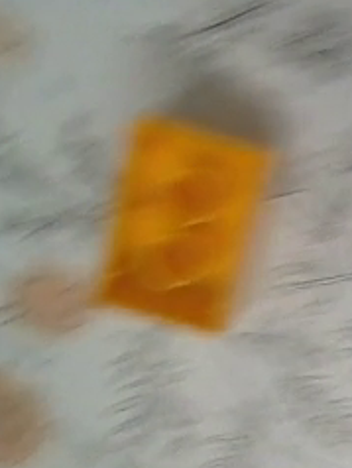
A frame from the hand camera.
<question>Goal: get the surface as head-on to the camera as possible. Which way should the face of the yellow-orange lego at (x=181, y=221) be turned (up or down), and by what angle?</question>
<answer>Turn it 5° up.</answer>
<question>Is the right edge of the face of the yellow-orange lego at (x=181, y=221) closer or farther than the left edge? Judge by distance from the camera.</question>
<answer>Closer.</answer>
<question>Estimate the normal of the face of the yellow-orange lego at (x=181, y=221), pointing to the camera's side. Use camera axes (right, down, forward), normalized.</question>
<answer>(-0.25, 0.10, -0.96)</answer>
